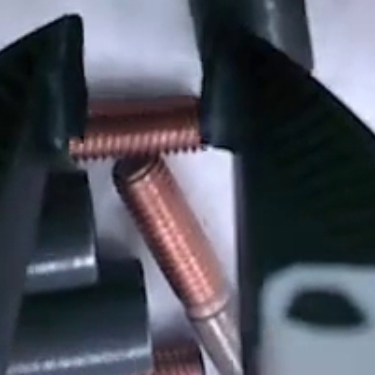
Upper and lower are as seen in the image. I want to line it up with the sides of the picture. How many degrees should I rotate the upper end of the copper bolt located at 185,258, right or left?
turn it 26 degrees right

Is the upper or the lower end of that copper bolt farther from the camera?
the lower end

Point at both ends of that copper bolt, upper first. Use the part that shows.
134,153 and 240,373

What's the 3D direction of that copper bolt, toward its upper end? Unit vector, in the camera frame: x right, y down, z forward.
[-0.38, -0.78, -0.50]

